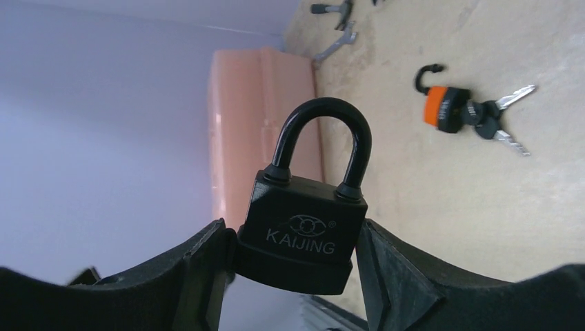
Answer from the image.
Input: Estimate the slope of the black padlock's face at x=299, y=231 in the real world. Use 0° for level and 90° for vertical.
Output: 69 degrees
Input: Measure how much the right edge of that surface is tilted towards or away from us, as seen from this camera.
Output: 0 degrees
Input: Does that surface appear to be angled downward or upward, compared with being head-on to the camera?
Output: Downward
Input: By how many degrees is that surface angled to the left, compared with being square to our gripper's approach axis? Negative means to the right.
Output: 0
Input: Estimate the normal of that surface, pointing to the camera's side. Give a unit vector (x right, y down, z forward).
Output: [-0.02, 0.09, -1.00]
